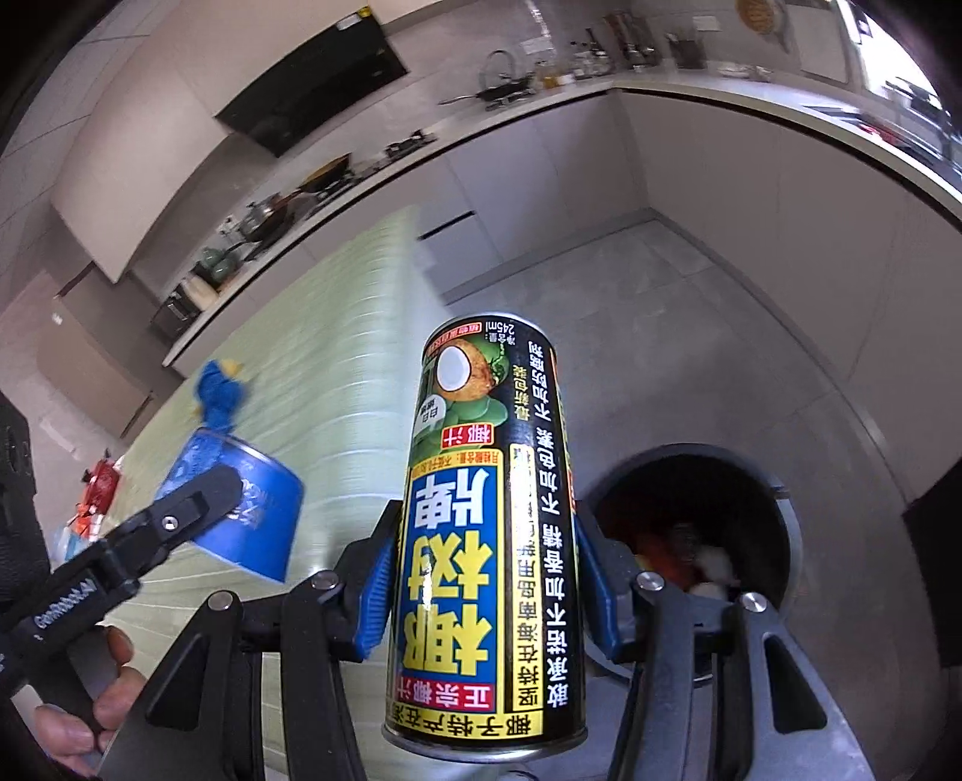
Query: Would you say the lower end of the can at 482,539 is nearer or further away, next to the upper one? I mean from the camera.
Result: Nearer.
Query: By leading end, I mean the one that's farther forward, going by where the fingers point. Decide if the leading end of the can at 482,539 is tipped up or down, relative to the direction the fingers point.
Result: Up.
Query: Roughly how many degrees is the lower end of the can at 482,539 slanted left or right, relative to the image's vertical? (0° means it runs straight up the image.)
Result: 0 degrees.
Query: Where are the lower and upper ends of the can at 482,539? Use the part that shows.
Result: 480,759 and 483,313
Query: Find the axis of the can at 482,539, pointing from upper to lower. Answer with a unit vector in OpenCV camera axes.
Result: [-0.01, 0.79, -0.61]
